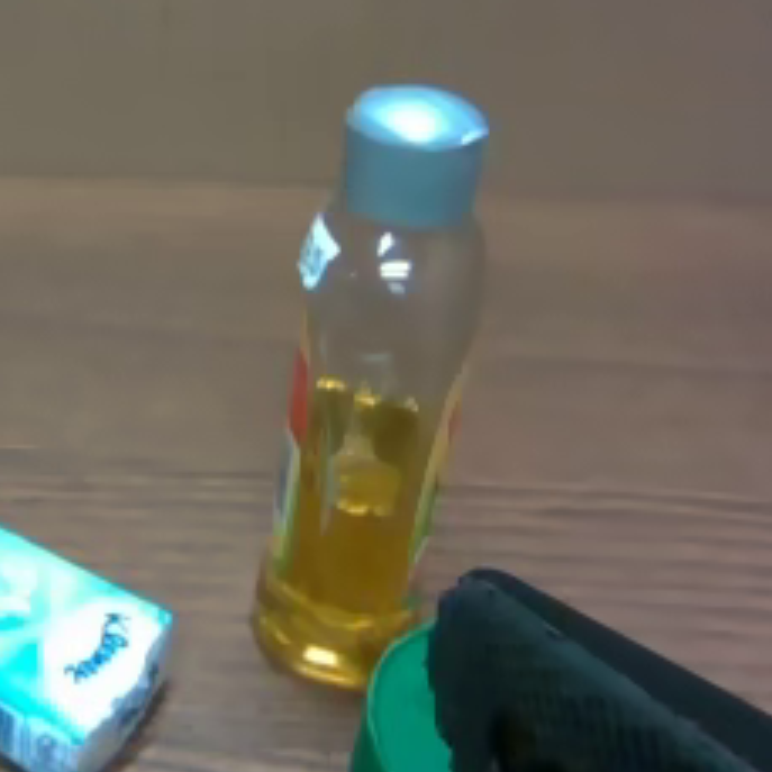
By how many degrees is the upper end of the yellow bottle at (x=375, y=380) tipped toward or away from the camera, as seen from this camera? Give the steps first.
Ends: upper (x=423, y=87); lower (x=325, y=682)
Axis, lower to upper (right, down, forward): [0.16, -0.88, -0.45]
Result: toward by 29°
